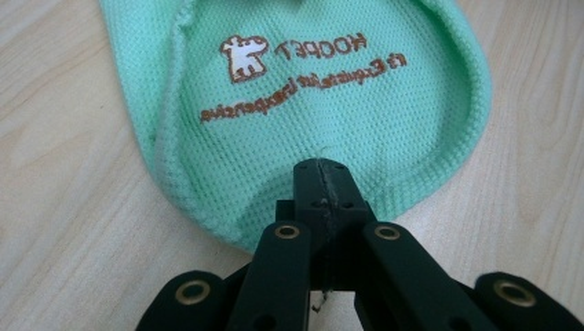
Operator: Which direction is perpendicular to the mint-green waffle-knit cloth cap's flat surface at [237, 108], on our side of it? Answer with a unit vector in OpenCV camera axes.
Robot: (0.11, -0.31, -0.94)
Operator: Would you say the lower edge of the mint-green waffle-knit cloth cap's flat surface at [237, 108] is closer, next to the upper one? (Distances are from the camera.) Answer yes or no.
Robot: Yes.
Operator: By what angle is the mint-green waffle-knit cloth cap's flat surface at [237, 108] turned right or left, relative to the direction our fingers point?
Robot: 8° right.
